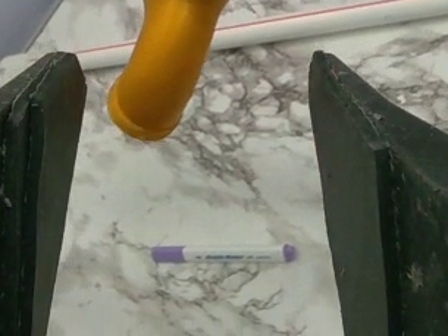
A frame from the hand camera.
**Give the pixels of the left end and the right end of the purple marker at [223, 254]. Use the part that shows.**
[150, 254] and [297, 254]

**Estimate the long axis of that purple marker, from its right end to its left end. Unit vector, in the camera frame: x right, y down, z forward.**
x=-0.91, y=0.05, z=0.41

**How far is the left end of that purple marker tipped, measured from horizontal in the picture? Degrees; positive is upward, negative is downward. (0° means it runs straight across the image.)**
0

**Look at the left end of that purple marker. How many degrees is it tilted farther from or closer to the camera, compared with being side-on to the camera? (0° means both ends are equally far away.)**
25° farther from the camera

